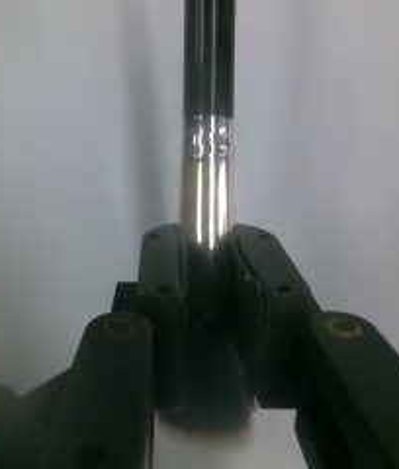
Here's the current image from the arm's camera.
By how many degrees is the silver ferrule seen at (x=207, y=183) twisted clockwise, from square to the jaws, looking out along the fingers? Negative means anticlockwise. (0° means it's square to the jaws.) -2
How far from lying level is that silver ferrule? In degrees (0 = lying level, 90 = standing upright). 21 degrees
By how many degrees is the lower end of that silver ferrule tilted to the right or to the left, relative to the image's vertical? 0 degrees
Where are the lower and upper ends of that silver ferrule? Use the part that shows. (x=207, y=249) and (x=206, y=116)
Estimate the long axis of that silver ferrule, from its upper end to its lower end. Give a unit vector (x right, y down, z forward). [0.01, 0.99, 0.17]
